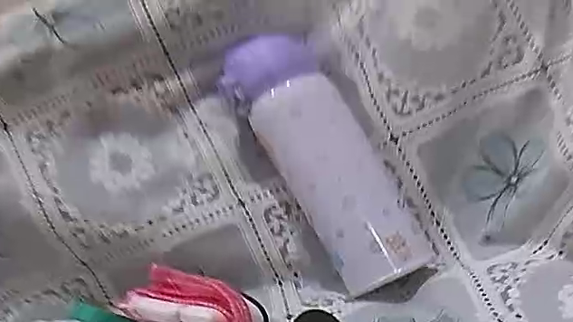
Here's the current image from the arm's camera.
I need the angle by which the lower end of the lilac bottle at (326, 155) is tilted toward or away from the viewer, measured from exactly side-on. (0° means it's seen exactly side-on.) toward by 12°
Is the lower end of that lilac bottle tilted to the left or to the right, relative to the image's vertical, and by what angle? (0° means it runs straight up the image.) right by 30°
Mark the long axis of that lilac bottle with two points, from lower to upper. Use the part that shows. (393, 280) and (252, 36)
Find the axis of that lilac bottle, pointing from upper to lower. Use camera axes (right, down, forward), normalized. [0.46, 0.86, -0.22]
